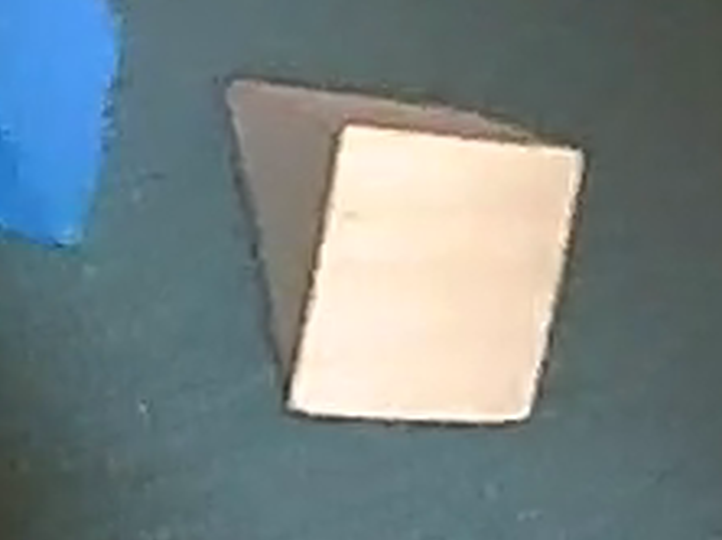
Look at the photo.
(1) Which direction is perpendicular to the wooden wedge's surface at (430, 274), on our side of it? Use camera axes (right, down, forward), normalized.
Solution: (0.47, 0.25, -0.84)
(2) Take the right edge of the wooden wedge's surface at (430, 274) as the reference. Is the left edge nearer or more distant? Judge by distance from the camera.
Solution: Nearer
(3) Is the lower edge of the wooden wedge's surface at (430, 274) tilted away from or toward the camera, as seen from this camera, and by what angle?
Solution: Away by 17 deg
